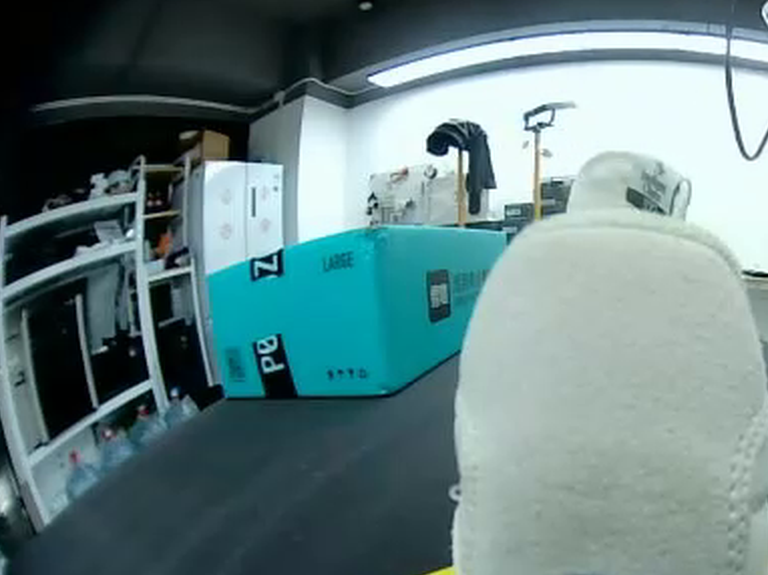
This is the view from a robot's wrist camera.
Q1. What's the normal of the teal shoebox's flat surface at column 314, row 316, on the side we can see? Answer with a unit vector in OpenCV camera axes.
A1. x=-0.53, y=0.12, z=-0.84

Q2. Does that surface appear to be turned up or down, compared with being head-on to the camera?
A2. Down

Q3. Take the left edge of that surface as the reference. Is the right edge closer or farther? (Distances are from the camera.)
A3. Closer

